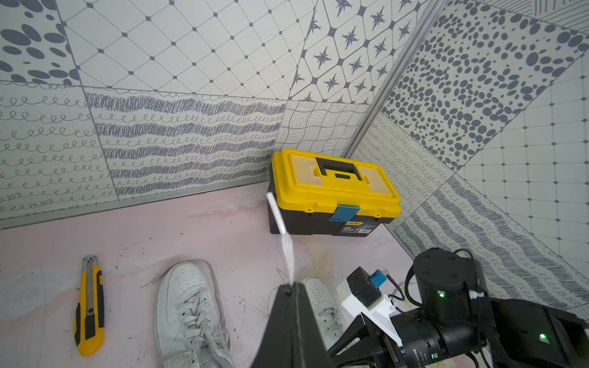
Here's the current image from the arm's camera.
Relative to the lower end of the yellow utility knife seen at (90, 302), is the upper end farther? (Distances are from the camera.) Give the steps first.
Ends: upper (93, 256); lower (87, 355)
Axis, lower to upper (right, down, forward): (-0.48, -0.70, 0.53)
Result: yes

